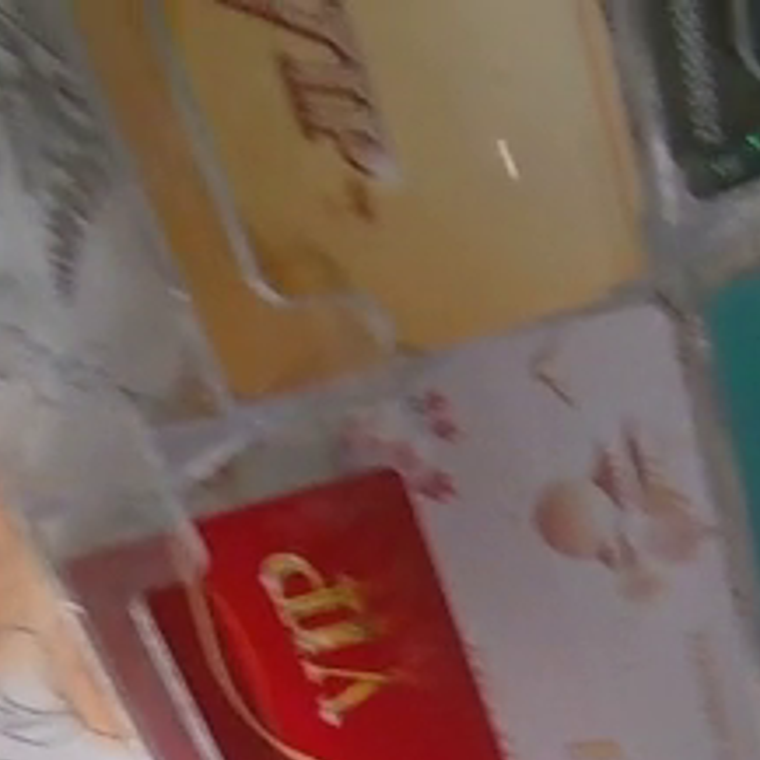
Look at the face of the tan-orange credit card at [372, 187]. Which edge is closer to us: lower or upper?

upper

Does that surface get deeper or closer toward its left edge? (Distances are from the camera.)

deeper

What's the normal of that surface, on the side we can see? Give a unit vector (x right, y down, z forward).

(-0.18, 0.36, -0.92)

